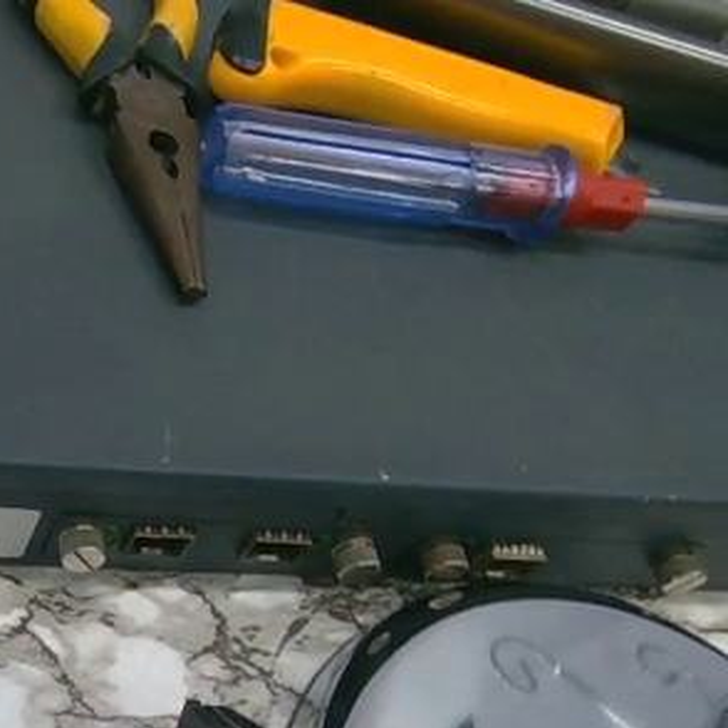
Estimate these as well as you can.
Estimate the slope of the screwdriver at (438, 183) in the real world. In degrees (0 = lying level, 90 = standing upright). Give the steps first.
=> Ends: right (727, 218); left (197, 152)
Axis, left to right (right, down, forward): [0.86, 0.13, 0.49]
Up: [0.47, -0.65, -0.60]
Result: 1 degree
